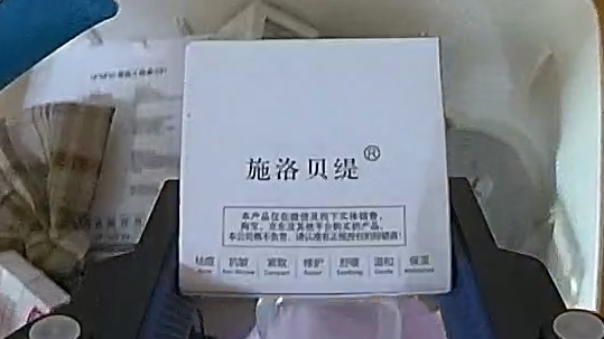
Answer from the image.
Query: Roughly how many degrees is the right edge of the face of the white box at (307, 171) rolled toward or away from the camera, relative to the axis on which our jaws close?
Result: toward by 2°
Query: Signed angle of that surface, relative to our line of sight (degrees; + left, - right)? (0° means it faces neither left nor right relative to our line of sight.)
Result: 3
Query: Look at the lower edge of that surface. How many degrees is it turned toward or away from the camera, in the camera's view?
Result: toward by 10°
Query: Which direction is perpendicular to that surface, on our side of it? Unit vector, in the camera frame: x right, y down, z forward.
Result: x=-0.06, y=-0.18, z=-0.98
